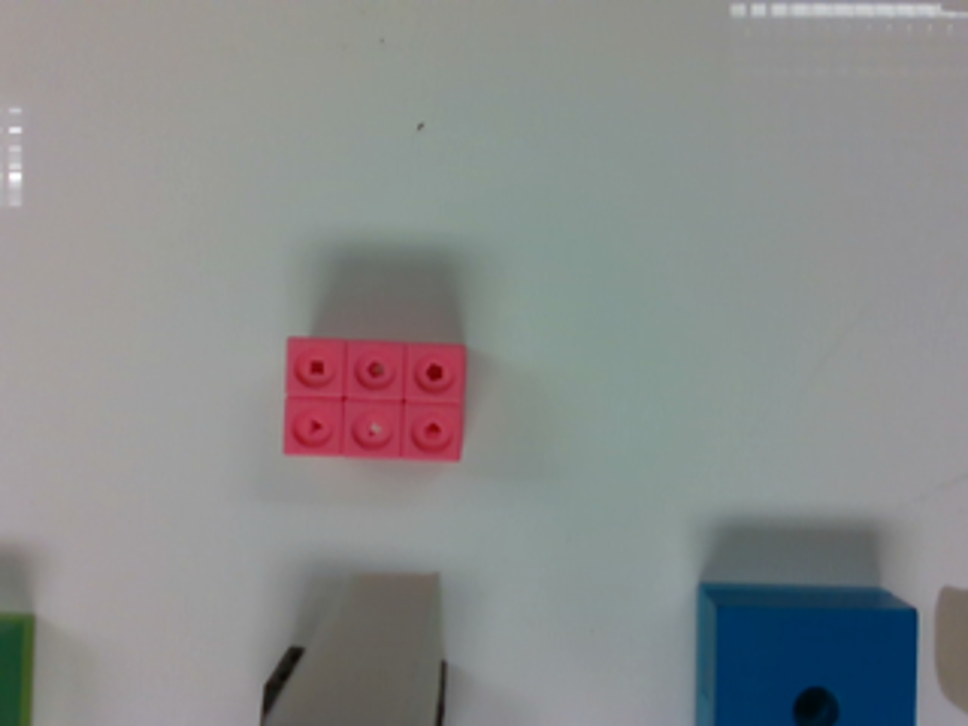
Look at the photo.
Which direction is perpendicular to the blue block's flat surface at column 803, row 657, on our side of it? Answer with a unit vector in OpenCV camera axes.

(-0.03, -0.06, -1.00)

